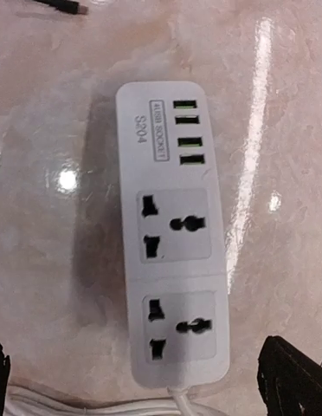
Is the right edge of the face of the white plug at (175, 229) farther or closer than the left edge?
Farther.

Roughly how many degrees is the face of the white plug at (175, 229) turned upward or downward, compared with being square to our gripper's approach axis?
Up by 35 degrees.

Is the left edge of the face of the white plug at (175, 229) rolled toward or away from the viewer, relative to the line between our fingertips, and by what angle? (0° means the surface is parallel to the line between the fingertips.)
Toward by 1 degree.

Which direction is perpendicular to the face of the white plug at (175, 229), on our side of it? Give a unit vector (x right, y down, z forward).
(0.11, -0.15, -0.98)

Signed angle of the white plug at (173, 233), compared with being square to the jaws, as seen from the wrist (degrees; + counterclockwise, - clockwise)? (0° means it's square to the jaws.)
4

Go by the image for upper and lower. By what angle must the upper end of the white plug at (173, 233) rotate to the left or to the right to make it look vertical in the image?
Turn it right by 5 degrees.

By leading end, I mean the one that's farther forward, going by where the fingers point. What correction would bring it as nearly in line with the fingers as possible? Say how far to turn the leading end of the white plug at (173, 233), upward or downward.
Turn it down by 55 degrees.

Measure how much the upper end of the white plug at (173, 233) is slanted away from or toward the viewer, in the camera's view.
Away by 5 degrees.

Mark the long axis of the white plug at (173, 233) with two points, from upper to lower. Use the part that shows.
(156, 79) and (183, 388)

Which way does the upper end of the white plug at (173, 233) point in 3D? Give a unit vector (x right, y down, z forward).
(-0.09, -0.99, 0.15)

